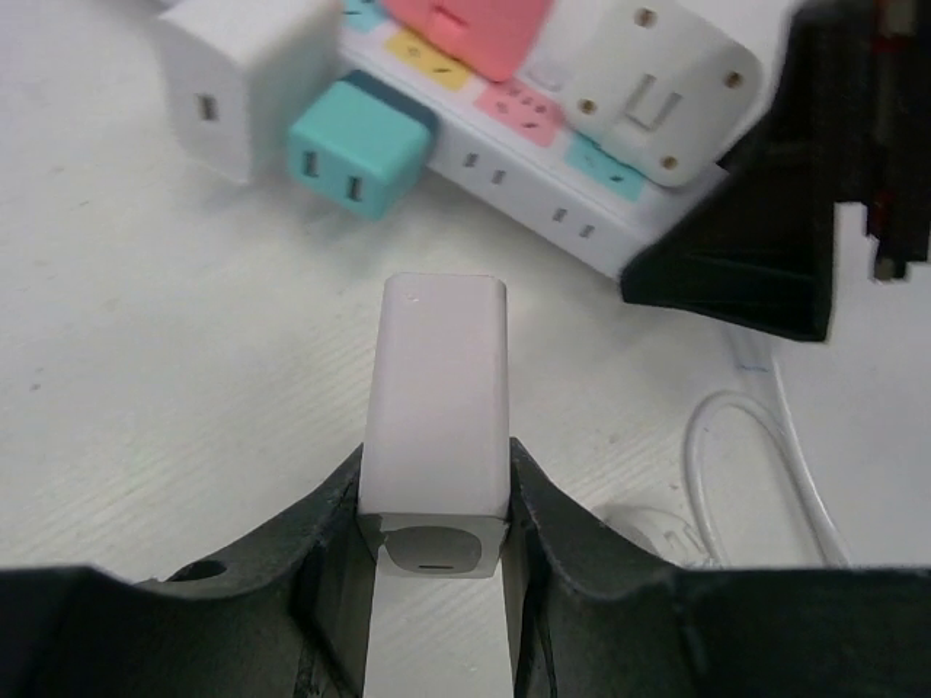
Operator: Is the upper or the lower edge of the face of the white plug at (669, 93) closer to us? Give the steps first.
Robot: Normal (right, down, forward): x=-0.30, y=0.57, z=-0.76
Result: upper
